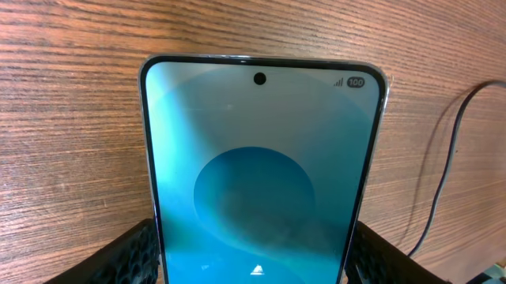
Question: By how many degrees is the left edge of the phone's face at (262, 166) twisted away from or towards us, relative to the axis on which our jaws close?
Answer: 0°

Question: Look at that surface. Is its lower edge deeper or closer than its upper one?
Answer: deeper

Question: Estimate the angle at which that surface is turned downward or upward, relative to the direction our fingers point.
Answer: upward by 5°

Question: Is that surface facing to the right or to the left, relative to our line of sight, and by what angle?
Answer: to the right by 2°

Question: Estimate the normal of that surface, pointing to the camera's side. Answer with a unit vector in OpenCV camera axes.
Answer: (0.00, 0.36, -0.93)

